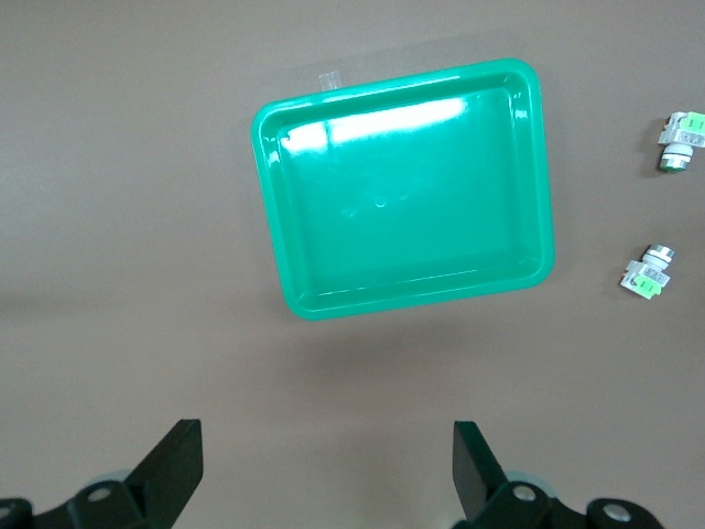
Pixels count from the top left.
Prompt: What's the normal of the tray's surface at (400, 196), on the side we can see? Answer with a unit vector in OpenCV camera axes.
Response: (-0.04, 0.22, -0.98)

